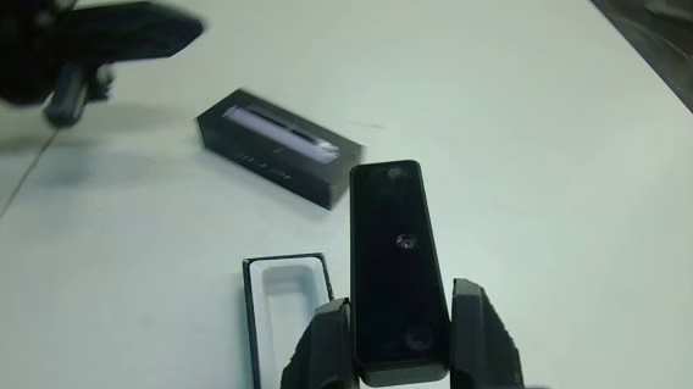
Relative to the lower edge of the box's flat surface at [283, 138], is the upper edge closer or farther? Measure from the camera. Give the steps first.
Normal (right, down, forward): (0.08, -0.69, -0.72)
Result: Farther.
